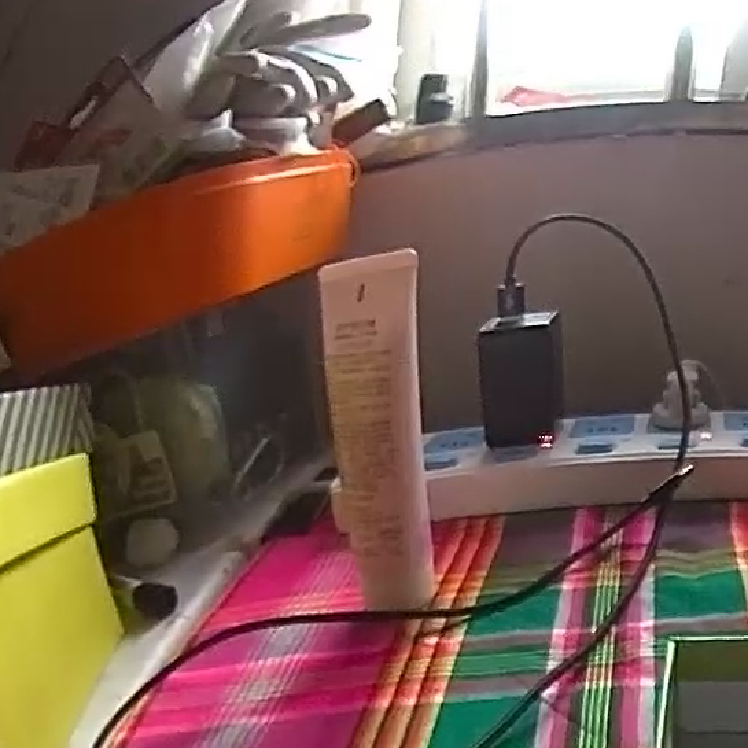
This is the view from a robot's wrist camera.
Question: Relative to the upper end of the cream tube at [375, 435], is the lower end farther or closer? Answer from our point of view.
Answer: Farther

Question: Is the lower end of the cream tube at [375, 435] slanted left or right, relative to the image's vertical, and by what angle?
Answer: 7 deg right

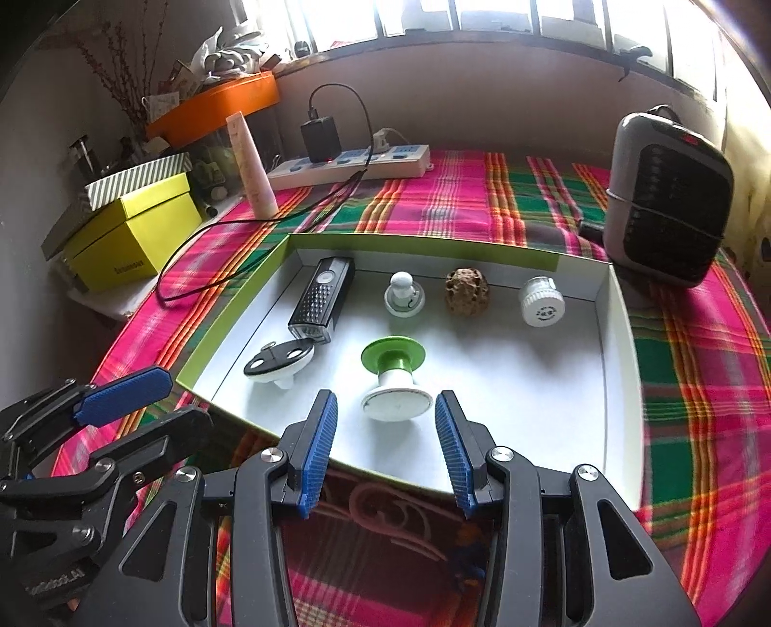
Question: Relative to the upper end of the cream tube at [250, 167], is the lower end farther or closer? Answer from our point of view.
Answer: Farther

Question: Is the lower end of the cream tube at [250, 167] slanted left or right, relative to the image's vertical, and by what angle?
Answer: 19 deg right

